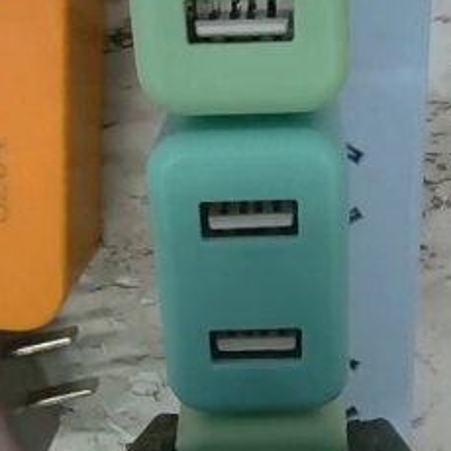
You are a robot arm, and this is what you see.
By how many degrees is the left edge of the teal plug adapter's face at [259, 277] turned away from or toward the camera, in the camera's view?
1 degree away.
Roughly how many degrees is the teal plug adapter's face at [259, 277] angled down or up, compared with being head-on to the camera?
24 degrees down.
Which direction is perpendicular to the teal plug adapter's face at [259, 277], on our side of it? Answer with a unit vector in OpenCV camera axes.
(-0.05, 0.35, -0.93)
